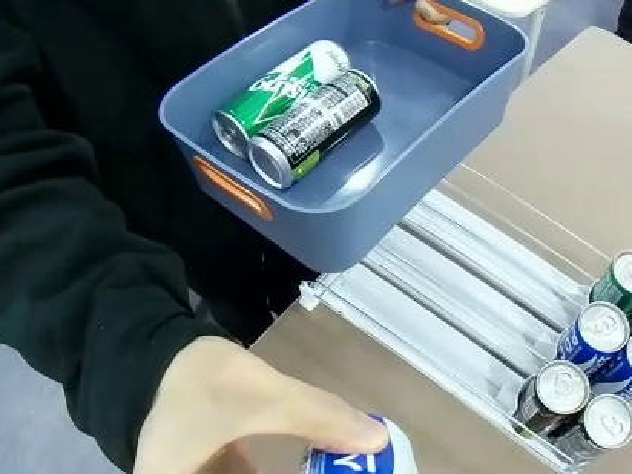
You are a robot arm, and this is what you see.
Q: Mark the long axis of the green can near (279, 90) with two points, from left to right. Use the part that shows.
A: (217, 137) and (342, 47)
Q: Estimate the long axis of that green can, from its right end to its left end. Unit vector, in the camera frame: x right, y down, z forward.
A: (-0.70, 0.64, -0.30)
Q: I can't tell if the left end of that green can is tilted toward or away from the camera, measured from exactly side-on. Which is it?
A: Toward.
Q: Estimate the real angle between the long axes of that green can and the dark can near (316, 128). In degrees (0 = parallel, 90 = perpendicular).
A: 2 degrees.
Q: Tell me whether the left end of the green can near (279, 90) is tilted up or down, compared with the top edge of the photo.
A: Down.
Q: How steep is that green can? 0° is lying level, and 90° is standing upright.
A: 0 degrees.
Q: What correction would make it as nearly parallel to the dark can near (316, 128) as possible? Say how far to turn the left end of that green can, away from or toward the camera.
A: Turn it 2 degrees toward the camera.
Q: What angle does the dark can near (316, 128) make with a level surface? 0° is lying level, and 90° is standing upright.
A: 1 degree.
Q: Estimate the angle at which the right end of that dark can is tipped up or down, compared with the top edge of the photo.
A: 38 degrees up.
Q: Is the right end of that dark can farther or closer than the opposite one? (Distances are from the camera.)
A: Farther.
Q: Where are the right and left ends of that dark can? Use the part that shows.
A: (374, 84) and (259, 173)
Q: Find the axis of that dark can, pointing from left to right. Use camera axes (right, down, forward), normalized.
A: (0.69, -0.64, 0.34)
